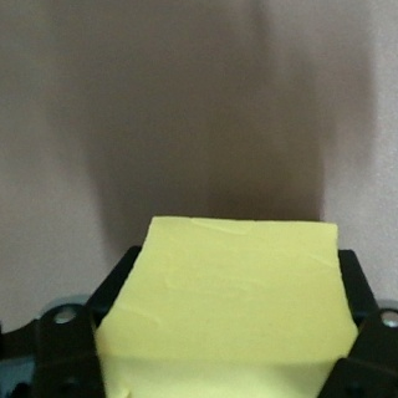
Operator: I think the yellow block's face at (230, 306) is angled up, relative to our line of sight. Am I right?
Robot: Yep
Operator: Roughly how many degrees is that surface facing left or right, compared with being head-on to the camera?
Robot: 0°
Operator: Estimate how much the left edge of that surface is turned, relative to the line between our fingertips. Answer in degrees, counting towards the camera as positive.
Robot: 4
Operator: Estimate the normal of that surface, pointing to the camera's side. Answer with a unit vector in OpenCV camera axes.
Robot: x=-0.02, y=-0.86, z=-0.51
